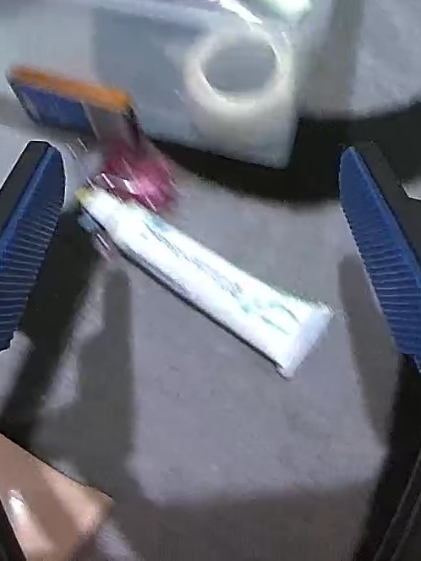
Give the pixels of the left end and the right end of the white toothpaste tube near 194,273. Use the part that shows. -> 80,191 and 312,346
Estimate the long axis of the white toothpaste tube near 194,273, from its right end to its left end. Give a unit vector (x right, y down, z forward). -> (-0.81, -0.56, 0.14)
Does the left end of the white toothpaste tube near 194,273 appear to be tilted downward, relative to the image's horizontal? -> No.
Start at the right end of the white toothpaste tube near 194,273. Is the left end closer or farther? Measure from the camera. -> Farther.
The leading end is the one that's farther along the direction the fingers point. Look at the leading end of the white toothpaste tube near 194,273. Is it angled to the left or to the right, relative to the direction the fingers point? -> Left.
